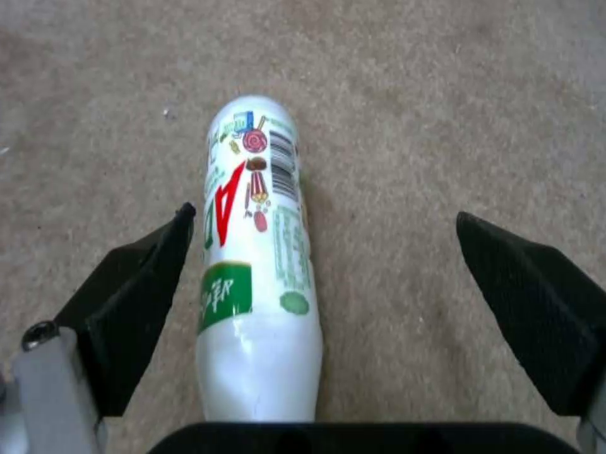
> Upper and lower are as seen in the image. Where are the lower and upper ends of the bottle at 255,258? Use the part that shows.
260,429 and 251,96
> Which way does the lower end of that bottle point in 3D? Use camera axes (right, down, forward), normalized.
x=0.11, y=0.86, z=-0.50
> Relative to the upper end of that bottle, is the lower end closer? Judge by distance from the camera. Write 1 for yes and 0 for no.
1
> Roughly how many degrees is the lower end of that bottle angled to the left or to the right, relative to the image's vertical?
2 degrees to the right.
